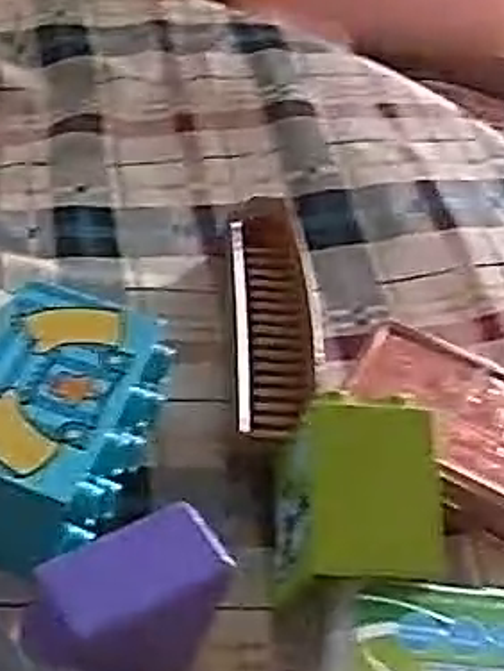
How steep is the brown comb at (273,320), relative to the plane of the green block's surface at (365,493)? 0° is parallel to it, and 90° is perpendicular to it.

17°

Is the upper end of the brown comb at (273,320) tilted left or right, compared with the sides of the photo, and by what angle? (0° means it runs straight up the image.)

left by 3°

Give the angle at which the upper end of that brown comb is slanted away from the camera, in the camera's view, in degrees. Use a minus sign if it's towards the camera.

48

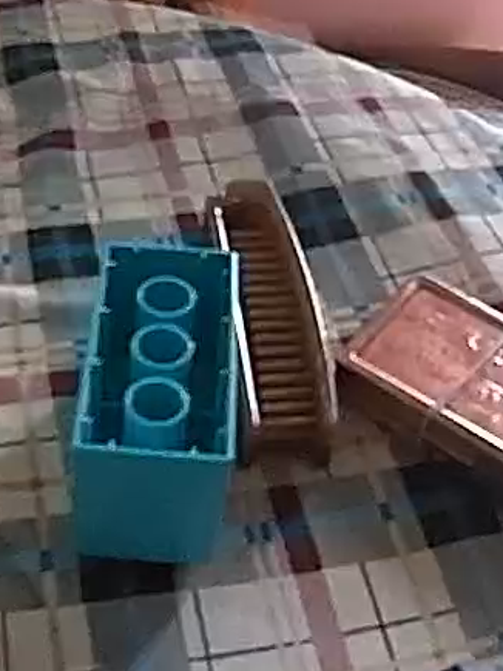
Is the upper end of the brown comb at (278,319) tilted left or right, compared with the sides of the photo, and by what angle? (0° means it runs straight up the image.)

left by 11°

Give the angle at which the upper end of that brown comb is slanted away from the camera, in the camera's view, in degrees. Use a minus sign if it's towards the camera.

47

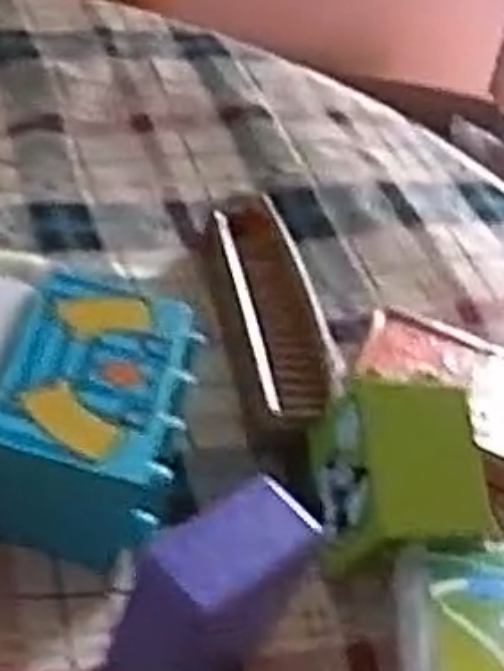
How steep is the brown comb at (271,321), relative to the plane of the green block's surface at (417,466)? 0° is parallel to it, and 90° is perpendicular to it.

16°

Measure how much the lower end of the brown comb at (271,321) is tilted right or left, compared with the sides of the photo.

right by 14°

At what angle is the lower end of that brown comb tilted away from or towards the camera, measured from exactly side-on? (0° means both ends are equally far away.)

towards by 47°

